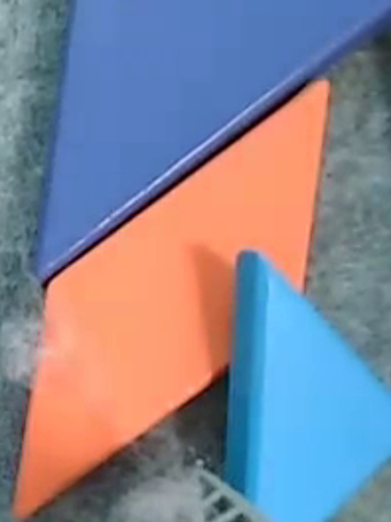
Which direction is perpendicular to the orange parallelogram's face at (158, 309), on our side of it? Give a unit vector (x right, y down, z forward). x=0.07, y=-0.18, z=-0.98
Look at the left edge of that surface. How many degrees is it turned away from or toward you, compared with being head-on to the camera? toward by 2 deg
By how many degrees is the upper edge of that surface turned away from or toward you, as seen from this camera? away by 7 deg
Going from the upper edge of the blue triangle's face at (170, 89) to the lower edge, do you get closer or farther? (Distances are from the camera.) closer
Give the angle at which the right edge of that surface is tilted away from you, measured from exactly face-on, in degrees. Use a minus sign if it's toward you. 0
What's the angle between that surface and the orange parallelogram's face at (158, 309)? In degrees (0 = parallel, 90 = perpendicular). 3 deg
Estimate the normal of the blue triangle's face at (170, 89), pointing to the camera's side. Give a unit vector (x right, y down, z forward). x=0.03, y=-0.21, z=-0.98
